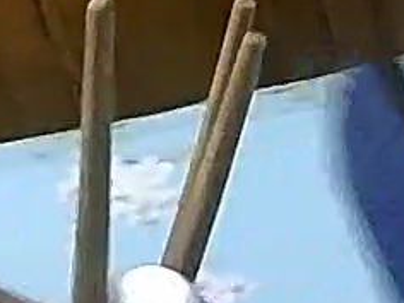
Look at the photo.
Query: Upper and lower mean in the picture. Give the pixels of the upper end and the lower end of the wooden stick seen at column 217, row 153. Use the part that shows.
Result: column 256, row 30 and column 175, row 274
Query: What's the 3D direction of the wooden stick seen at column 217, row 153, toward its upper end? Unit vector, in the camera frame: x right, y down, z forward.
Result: [0.28, -0.88, -0.39]
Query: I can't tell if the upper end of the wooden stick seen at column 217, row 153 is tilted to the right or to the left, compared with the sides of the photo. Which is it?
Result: Right.
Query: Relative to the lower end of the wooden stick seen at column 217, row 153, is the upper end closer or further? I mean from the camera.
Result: Closer.
